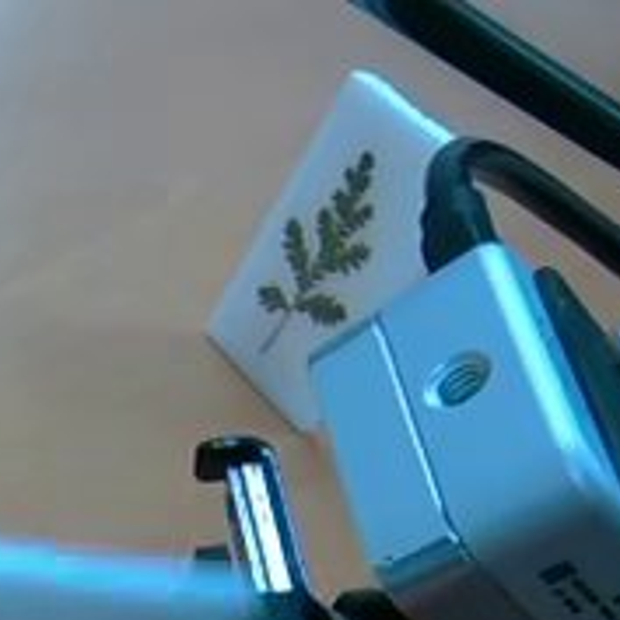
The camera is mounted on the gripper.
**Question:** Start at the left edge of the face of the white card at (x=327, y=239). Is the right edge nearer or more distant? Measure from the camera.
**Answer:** nearer

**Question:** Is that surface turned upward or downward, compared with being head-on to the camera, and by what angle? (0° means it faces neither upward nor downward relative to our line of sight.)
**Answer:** up by 9 degrees

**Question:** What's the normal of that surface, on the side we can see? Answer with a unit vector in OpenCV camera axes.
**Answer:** x=-0.59, y=-0.10, z=-0.80

